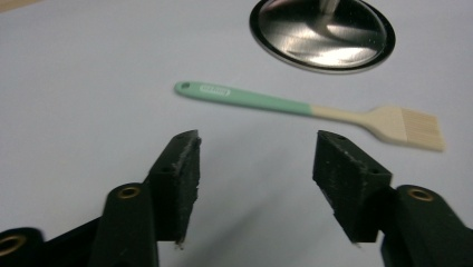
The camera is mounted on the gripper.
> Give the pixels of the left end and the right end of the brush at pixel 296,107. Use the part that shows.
174,86 and 449,135
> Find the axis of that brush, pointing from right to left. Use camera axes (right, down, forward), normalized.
(-0.97, -0.19, 0.13)
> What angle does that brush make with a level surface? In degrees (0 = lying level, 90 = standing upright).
0 deg
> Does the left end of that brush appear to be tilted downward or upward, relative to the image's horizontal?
up
